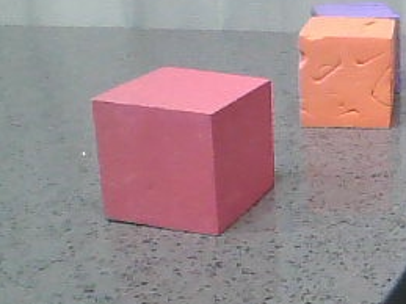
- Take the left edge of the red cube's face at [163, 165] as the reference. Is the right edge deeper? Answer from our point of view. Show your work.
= Normal (right, down, forward): (-0.52, 0.35, -0.78)
Result: no
